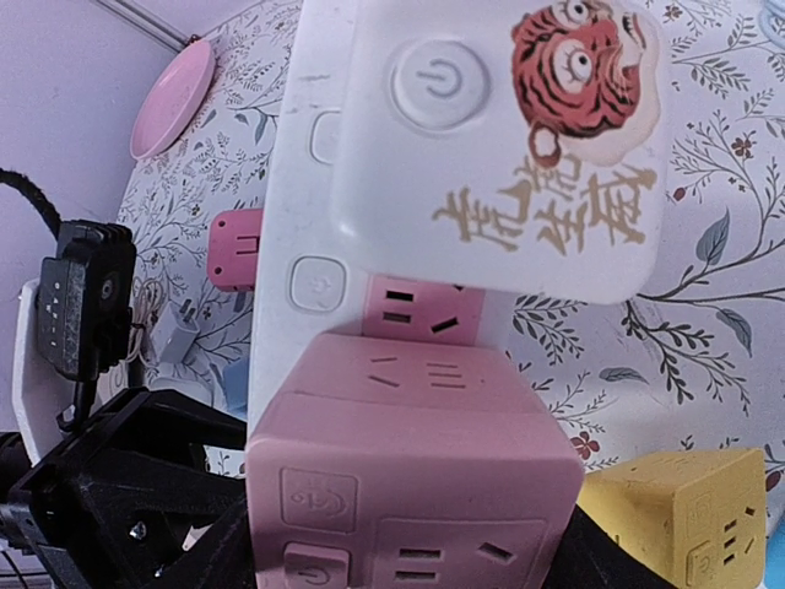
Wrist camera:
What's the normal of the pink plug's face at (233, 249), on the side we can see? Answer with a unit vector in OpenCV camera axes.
x=0.07, y=-0.31, z=-0.95

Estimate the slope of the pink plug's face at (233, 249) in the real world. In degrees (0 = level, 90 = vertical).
35 degrees

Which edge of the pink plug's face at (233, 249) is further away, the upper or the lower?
The upper edge

